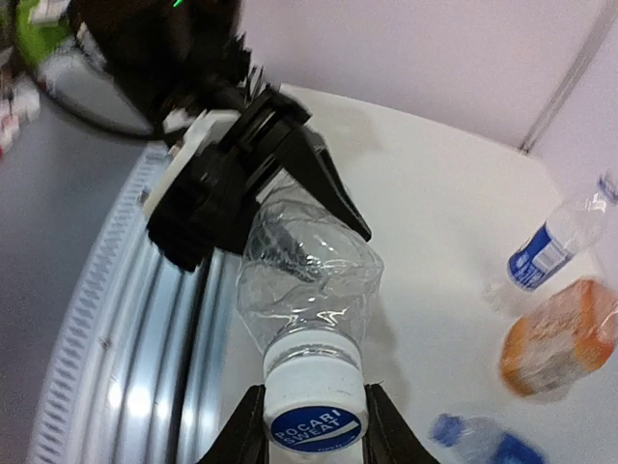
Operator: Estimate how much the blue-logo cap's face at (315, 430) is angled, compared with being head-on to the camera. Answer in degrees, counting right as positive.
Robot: 1
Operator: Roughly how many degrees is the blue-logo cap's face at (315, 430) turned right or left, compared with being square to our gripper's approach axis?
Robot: 0 deg
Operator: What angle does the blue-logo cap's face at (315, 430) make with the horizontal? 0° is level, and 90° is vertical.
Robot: 58 deg
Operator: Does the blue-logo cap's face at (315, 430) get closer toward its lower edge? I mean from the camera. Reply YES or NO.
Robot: NO
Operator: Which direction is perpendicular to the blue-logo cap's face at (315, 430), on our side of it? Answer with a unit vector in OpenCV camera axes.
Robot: (-0.01, 0.33, -0.94)
